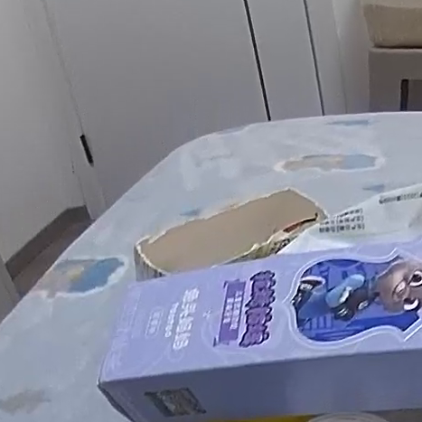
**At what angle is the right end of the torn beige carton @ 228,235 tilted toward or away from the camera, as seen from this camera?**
20 deg away

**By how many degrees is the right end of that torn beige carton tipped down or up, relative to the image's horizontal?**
18 deg up

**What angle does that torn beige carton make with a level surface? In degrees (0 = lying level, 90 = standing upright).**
3 deg

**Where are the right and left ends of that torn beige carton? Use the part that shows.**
322,207 and 135,268

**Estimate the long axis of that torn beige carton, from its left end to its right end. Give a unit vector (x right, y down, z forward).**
x=0.90, y=-0.28, z=0.32

